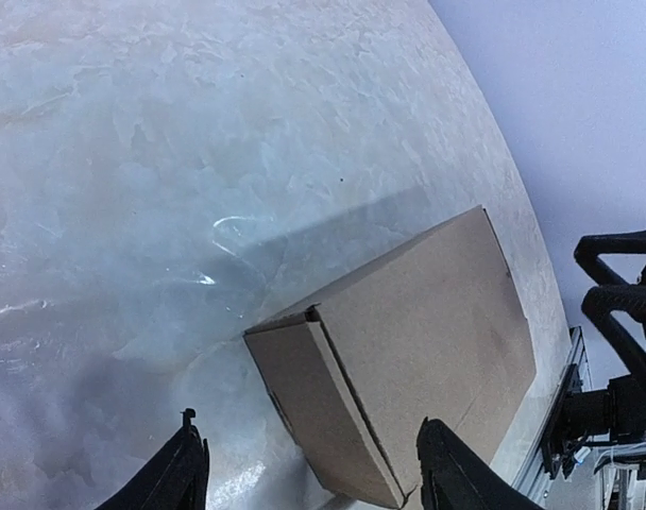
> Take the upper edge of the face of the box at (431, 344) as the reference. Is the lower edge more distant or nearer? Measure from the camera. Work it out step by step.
Normal (right, down, forward): [0.63, -0.27, -0.73]
Result: nearer
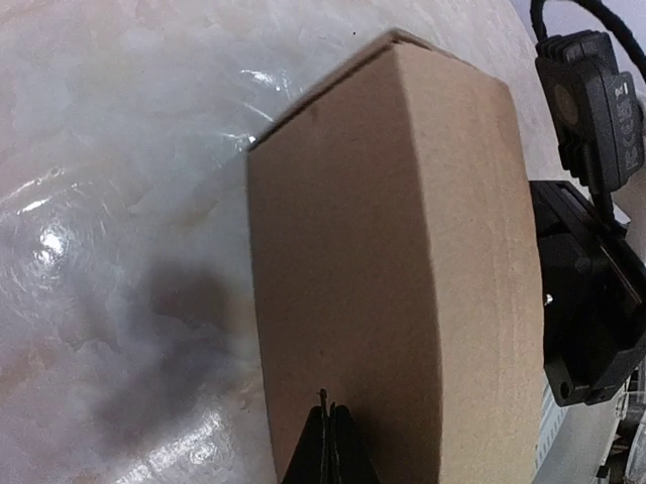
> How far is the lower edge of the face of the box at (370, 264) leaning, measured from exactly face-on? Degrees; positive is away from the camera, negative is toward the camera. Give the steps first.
Normal (right, down, forward): [-0.81, 0.02, -0.59]
Result: 5
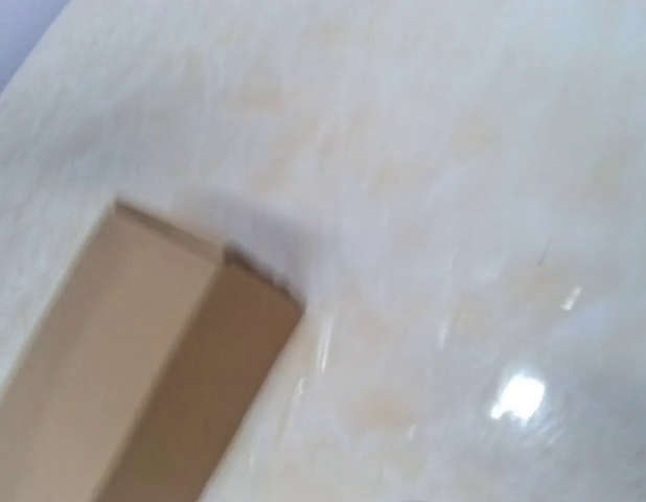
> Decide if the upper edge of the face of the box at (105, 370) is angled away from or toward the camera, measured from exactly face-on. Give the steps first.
Normal (right, down, forward): [-0.44, -0.42, -0.79]
Result: away
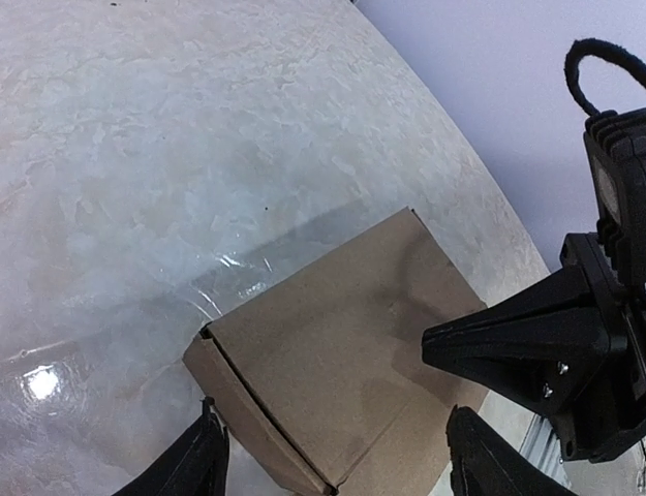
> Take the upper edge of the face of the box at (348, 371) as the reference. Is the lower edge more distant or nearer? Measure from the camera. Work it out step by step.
Normal (right, down, forward): [0.53, -0.44, -0.72]
Result: nearer
